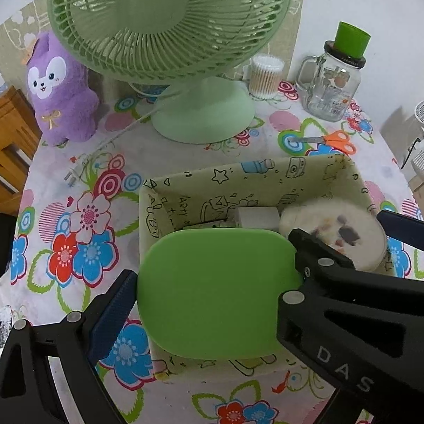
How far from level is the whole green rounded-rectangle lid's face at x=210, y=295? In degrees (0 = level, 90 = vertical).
10 degrees
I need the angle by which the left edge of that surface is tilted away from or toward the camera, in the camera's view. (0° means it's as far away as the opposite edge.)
away from the camera by 3 degrees
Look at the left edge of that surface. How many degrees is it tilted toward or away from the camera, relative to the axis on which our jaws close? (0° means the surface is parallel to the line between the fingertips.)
away from the camera by 1 degree
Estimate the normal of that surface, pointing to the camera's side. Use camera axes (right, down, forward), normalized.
[-0.04, -0.25, -0.97]
